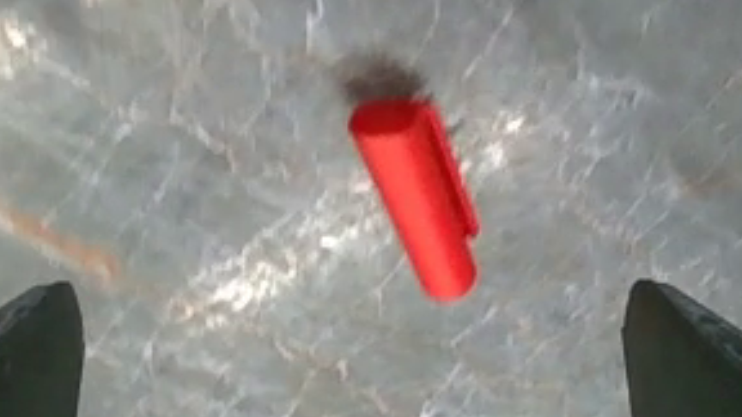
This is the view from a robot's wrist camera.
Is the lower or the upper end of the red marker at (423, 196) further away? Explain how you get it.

Ends: upper (389, 95); lower (456, 298)
Axis, lower to upper (right, down, forward): [-0.28, -0.75, -0.60]
Result: Lower

